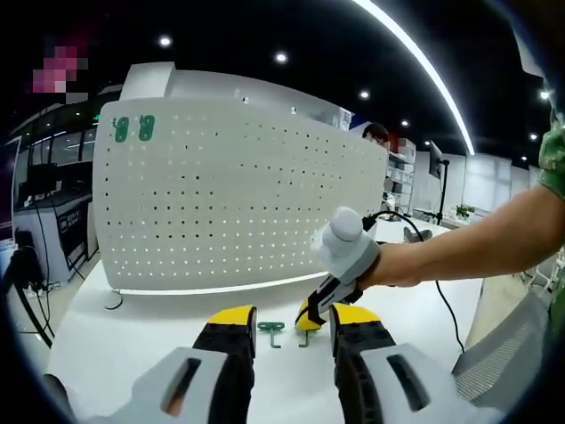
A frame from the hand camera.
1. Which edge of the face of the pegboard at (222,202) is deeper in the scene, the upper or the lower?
Lower.
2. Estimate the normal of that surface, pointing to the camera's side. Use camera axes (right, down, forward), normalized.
[0.43, 0.22, -0.88]
